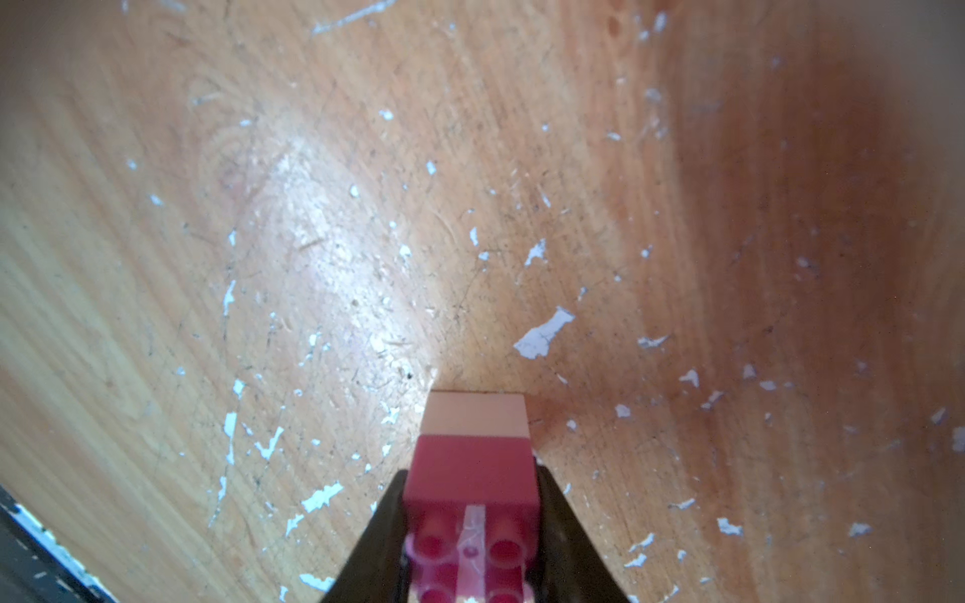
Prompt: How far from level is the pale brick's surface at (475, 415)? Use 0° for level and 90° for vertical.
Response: 77 deg

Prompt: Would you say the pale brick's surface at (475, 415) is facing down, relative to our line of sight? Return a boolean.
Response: false

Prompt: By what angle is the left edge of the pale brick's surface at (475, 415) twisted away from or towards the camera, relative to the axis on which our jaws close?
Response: 1 deg away

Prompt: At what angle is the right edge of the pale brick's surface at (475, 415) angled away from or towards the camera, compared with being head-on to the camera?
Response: 1 deg towards

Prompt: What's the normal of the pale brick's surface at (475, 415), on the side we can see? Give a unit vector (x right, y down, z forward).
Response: x=-0.01, y=-0.82, z=-0.57

